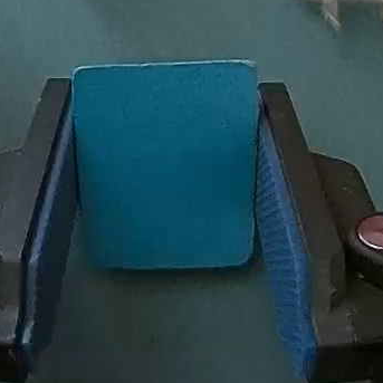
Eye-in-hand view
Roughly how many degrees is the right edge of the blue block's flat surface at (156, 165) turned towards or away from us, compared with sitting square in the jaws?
1° towards us.
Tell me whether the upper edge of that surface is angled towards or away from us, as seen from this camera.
Towards us.
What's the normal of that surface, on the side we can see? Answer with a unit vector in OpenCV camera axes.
(0.02, 0.46, -0.89)
